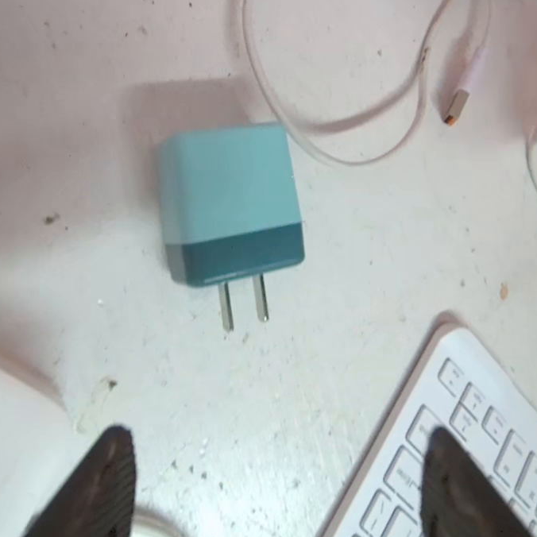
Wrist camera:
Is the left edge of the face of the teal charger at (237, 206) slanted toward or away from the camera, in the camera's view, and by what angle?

Toward by 20°.

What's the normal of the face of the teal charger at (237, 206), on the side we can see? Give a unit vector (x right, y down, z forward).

x=0.40, y=0.03, z=-0.92

